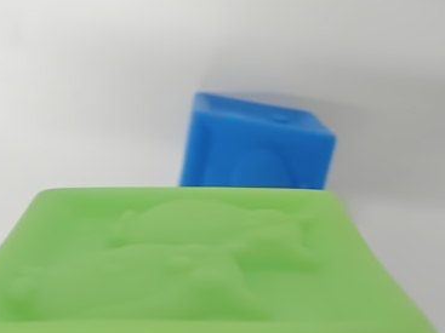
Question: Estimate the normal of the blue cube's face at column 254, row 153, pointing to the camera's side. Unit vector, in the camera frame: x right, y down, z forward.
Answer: (0.02, 0.20, -0.98)

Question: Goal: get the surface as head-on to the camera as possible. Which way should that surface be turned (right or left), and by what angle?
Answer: Turn it left by 4°

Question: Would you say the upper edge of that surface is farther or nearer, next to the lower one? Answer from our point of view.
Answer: Nearer

